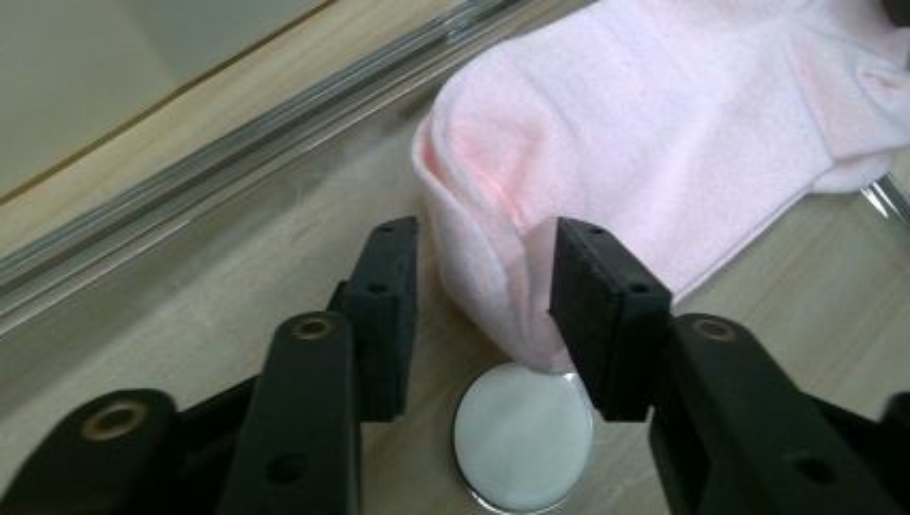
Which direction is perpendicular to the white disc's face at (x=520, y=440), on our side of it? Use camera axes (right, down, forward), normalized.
[0.15, -0.20, -0.97]

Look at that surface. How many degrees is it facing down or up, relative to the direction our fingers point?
29 degrees up.

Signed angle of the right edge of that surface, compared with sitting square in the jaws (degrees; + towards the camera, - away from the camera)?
-9

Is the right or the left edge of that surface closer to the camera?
Left.

